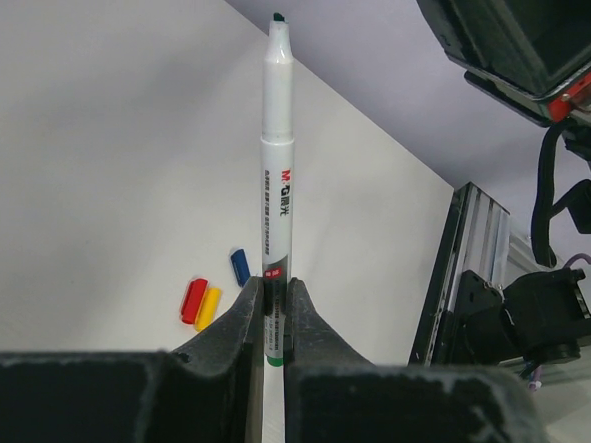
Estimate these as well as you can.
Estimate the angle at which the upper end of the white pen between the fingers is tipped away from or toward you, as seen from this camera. Toward me by 34°
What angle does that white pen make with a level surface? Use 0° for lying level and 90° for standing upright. 54°
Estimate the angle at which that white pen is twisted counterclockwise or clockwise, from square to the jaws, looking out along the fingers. Clockwise by 3°
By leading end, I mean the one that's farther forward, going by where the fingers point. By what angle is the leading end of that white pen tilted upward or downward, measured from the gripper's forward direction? Upward by 75°
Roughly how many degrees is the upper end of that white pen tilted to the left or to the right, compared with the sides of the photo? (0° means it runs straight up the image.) To the right by 1°
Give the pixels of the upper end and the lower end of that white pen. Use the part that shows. (x=278, y=13) and (x=275, y=365)
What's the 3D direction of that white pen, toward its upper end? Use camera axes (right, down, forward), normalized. [0.04, -0.85, -0.52]
